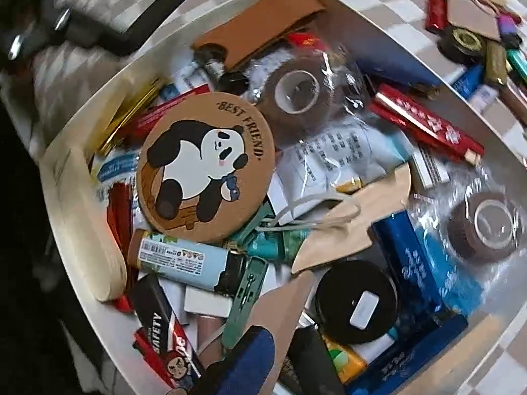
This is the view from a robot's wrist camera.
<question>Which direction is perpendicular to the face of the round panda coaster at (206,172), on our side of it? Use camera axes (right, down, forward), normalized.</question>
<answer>x=-0.16, y=-0.17, z=-0.97</answer>
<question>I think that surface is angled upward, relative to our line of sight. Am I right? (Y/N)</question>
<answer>Y</answer>
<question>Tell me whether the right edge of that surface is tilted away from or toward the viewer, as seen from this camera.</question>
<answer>Toward the viewer</answer>
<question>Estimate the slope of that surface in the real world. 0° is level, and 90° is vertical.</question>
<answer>11°</answer>
